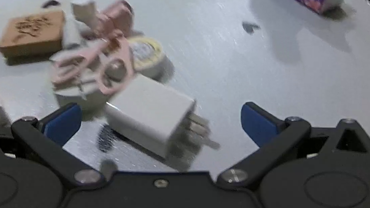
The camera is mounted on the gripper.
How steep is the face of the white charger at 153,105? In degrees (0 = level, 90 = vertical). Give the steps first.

Normal (right, down, forward): (0.06, -0.61, -0.79)
Up: (0.07, -0.63, -0.77)
Result: 2°

